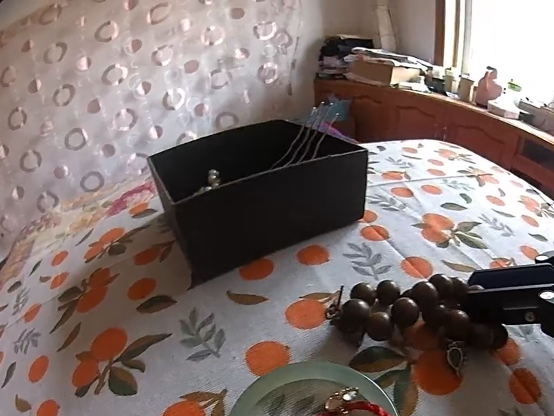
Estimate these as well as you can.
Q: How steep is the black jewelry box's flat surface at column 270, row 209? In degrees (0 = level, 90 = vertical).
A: 89 deg
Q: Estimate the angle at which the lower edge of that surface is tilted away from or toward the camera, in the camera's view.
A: away by 26 deg
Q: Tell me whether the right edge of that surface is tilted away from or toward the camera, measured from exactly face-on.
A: away
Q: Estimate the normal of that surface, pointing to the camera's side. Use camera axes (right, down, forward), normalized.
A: [0.45, 0.40, -0.80]
